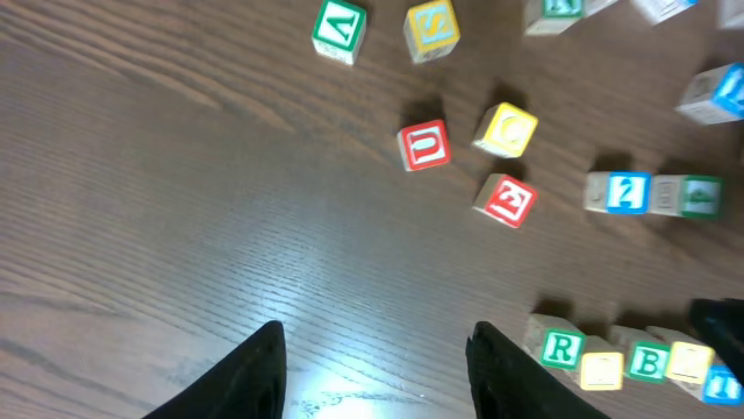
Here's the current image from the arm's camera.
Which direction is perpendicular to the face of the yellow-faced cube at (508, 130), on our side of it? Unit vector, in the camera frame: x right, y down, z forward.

(-0.05, 0.16, -0.99)

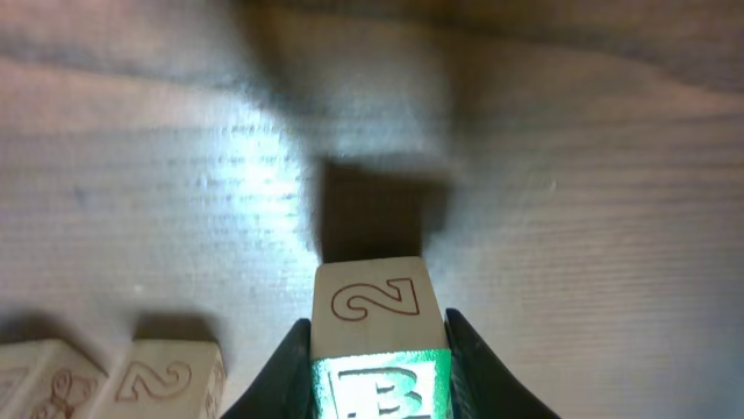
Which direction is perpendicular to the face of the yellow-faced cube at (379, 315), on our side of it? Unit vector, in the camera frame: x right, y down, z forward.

(-0.02, -0.81, -0.58)

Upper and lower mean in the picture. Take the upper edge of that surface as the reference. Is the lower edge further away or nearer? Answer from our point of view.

nearer

